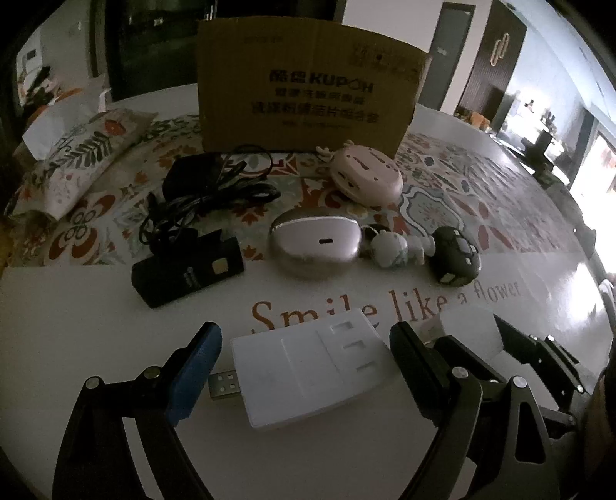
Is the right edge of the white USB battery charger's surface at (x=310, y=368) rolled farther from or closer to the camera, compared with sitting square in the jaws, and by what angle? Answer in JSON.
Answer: {"direction": "farther", "degrees": 2}
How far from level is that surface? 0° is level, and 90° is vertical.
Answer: 17°
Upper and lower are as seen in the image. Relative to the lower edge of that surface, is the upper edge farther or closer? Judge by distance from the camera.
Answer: farther
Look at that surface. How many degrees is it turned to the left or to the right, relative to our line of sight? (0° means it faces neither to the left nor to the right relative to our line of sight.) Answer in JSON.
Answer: {"direction": "right", "degrees": 5}
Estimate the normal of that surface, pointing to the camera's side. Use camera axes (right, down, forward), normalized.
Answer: x=0.06, y=-0.80, z=-0.59
